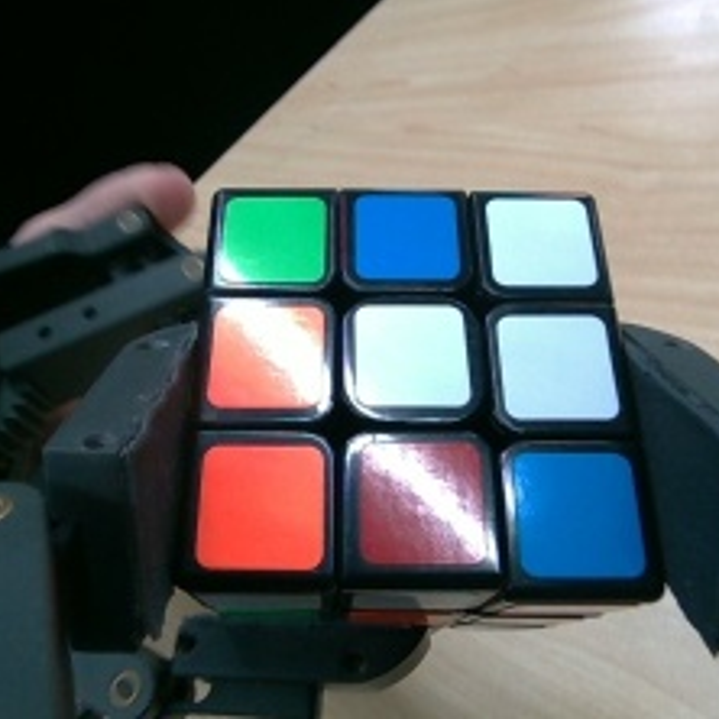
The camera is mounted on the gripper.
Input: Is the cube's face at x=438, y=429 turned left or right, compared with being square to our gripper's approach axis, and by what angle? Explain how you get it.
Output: Normal (right, down, forward): x=0.02, y=-0.40, z=-0.92
Fingers: x=-0.02, y=-0.35, z=0.94
Result: 0°
